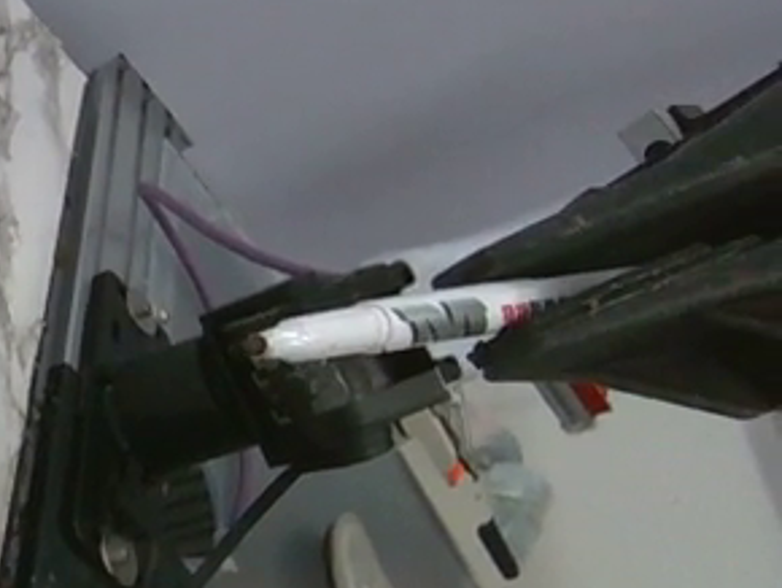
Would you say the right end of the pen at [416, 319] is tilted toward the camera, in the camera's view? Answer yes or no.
no
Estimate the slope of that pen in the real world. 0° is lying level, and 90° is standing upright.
26 degrees
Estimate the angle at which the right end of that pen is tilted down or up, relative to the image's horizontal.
10 degrees up
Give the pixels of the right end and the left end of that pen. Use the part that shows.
[612, 283] and [246, 350]
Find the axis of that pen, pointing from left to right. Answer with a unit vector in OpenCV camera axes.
[0.64, -0.12, 0.76]
